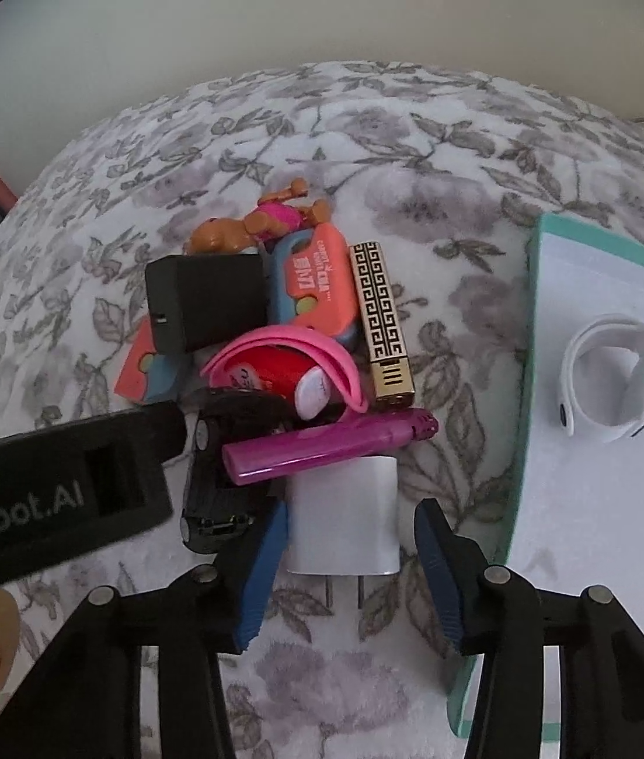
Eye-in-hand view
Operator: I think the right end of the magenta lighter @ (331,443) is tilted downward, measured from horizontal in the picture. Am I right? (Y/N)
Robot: N
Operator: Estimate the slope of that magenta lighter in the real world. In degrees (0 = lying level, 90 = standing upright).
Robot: 31°.
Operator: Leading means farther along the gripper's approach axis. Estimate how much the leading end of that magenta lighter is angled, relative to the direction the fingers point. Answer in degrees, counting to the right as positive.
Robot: 61
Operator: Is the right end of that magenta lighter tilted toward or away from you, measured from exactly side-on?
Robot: Away from me.
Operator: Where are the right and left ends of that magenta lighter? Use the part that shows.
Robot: (436,416) and (225,469)
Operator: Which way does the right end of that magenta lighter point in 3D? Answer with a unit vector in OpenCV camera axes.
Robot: [0.90, -0.15, 0.41]
